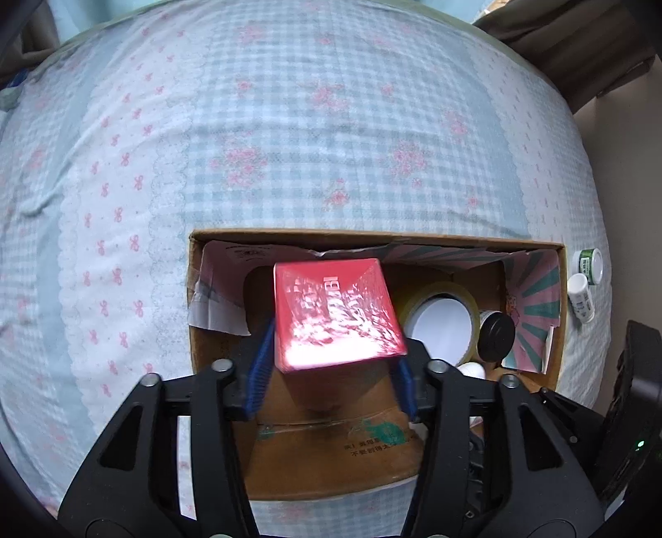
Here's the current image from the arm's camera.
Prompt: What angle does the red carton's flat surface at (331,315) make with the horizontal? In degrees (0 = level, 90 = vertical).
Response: 26 degrees

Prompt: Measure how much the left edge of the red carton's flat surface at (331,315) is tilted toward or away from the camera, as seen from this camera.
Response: 5 degrees toward

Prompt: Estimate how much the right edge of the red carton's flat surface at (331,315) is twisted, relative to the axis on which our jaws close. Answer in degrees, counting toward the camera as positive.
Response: -4

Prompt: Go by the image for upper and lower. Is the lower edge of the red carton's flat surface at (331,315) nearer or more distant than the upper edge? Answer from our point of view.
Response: nearer

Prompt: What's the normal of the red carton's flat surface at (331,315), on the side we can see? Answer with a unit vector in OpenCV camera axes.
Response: [0.08, -0.46, -0.88]

